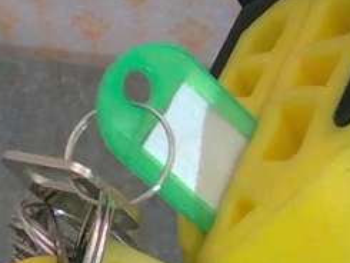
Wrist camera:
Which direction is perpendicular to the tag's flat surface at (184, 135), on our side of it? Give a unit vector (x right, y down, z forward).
x=0.54, y=0.07, z=-0.84
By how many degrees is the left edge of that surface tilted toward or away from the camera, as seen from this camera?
34° toward
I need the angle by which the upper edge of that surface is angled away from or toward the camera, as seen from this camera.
5° toward
